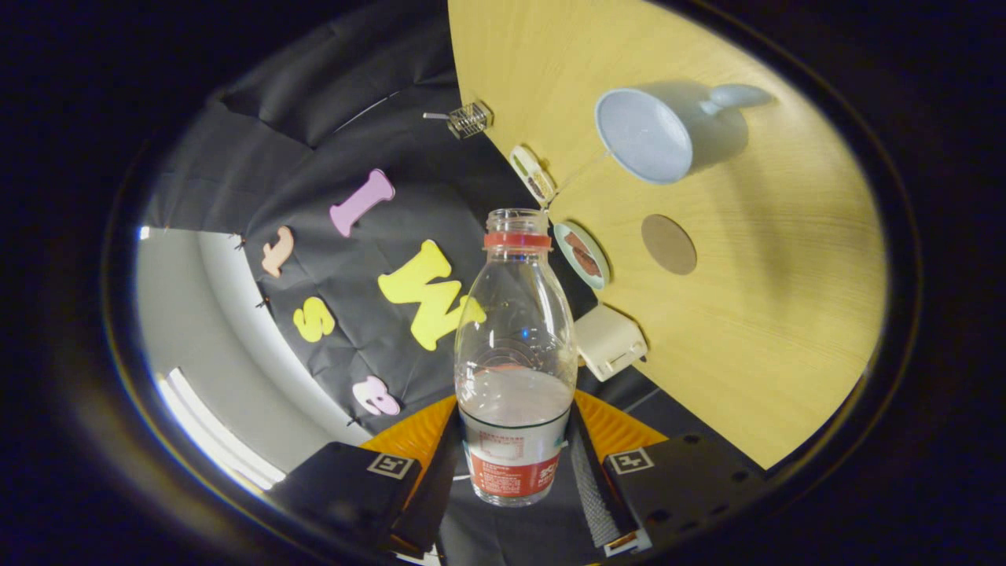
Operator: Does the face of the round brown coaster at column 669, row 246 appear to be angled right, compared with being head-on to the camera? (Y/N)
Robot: N
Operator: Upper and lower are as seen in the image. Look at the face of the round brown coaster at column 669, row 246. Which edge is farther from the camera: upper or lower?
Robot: The lower edge.
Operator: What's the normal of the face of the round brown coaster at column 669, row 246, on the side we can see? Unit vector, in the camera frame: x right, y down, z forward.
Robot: [-0.85, 0.52, 0.09]
